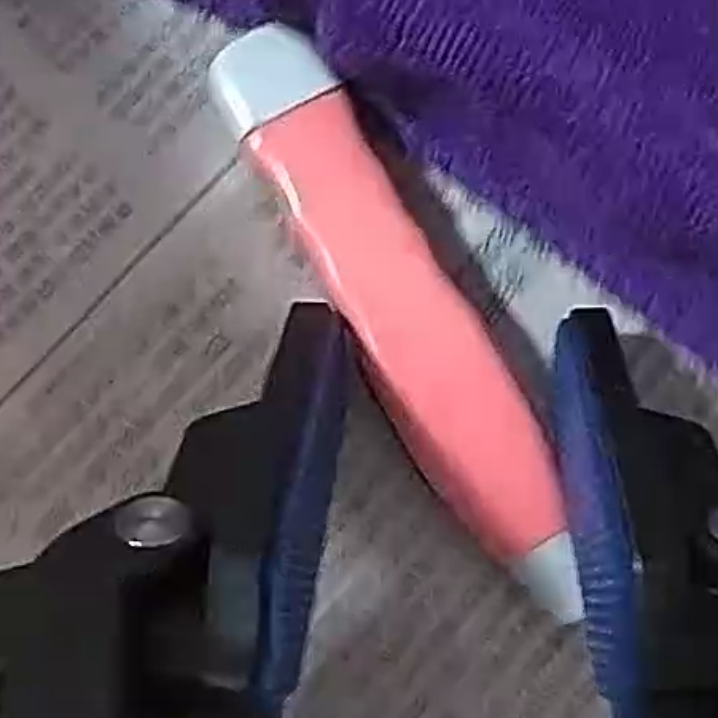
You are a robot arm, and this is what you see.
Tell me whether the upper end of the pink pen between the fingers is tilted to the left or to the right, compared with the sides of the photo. To the left.
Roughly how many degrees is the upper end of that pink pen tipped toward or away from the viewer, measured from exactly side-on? Away from the viewer by 6 deg.
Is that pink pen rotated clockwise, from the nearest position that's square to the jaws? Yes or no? No.
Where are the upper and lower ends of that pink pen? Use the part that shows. x=254, y=31 and x=584, y=617
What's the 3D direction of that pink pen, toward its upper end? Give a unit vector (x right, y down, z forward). [-0.47, -0.88, 0.10]
